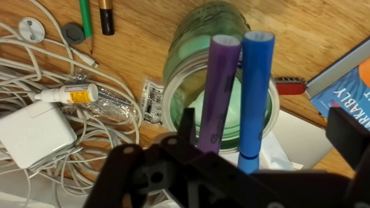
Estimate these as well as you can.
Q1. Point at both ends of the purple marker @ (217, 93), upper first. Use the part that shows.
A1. (227, 35) and (208, 152)

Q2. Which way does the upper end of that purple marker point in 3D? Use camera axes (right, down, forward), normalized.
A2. [0.07, -0.82, -0.57]

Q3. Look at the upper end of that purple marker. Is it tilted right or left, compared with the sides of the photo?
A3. right

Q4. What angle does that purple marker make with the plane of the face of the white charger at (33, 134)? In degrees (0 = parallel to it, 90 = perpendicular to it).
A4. 34 degrees

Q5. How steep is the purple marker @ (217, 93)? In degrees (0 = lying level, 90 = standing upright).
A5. 2 degrees

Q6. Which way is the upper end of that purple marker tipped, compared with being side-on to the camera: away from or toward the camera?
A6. toward the camera

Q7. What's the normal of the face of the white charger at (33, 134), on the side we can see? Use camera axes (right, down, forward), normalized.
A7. [0.18, 0.01, -0.98]

